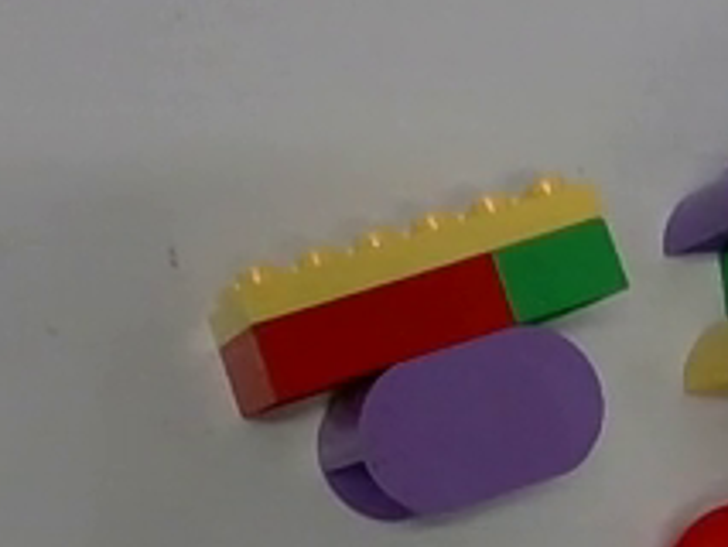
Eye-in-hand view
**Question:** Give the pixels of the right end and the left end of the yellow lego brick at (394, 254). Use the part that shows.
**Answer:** (598, 190) and (207, 313)

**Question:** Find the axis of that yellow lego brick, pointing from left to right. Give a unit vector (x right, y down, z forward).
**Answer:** [0.89, -0.27, 0.37]

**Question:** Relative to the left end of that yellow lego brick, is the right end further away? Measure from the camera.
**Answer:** yes

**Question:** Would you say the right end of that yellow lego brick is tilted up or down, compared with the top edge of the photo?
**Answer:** up

